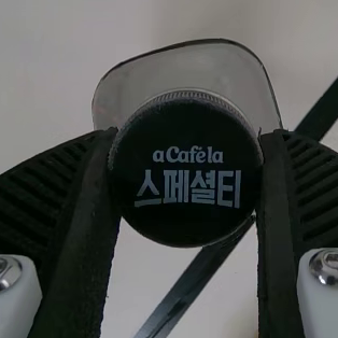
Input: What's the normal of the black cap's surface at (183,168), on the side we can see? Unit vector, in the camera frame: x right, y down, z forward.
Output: (-0.13, 0.24, -0.96)
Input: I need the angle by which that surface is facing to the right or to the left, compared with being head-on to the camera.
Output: to the left by 6°
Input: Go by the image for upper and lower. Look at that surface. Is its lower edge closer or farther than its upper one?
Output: farther
